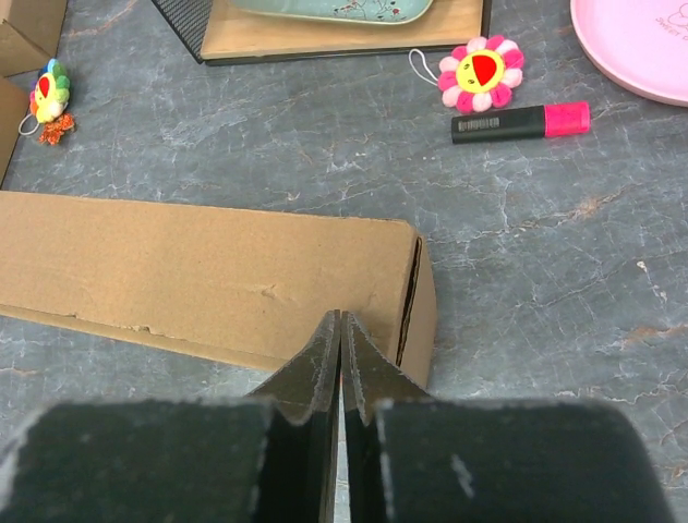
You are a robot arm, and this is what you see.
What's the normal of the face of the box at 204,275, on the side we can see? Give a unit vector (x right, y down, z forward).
[-0.21, -0.37, -0.91]
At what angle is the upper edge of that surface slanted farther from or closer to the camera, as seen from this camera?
Farther by 23°
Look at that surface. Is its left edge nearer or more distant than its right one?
More distant
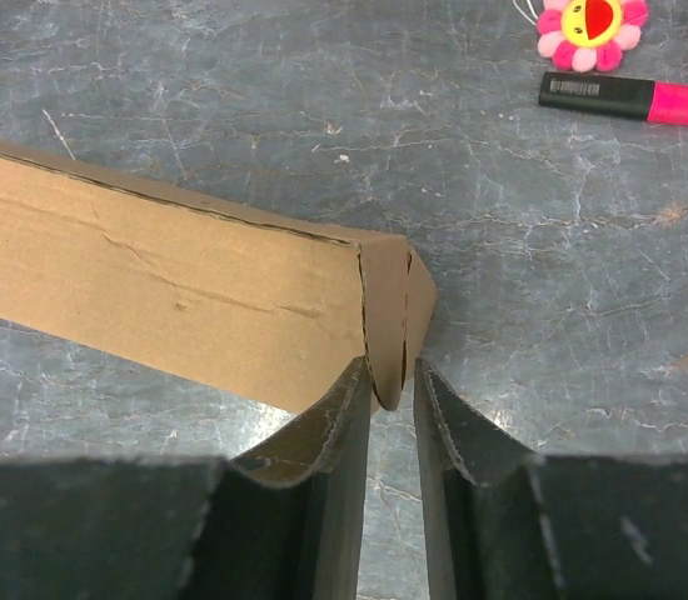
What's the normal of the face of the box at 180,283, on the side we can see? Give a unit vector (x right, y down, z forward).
[-0.27, 0.02, -0.96]
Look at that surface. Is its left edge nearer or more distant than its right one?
More distant
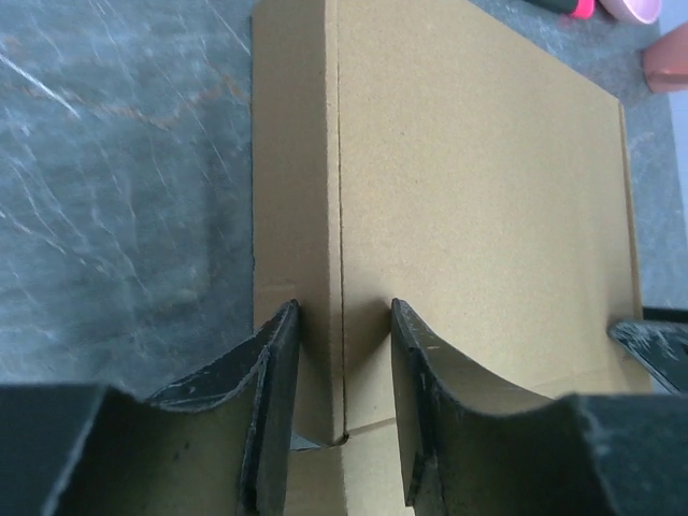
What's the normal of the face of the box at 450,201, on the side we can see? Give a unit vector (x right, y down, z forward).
[0.59, -0.09, -0.80]
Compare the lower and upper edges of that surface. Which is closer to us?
Lower
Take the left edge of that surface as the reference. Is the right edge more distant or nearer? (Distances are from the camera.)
More distant
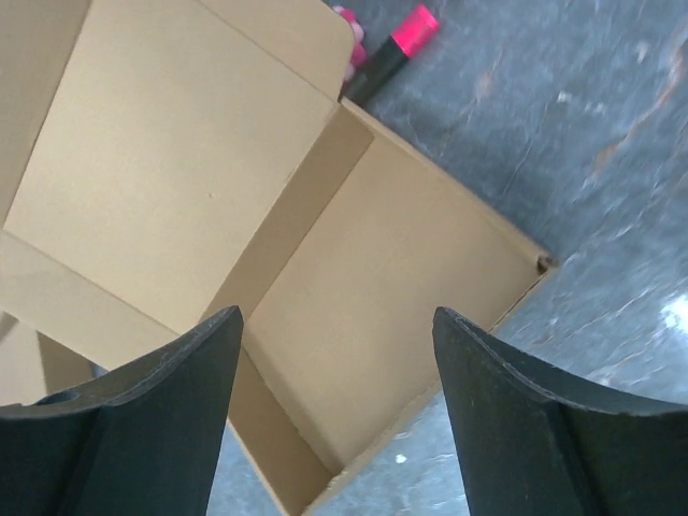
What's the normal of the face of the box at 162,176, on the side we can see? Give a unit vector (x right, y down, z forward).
[-0.06, 0.34, -0.94]
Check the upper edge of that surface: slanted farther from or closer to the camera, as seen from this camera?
Closer
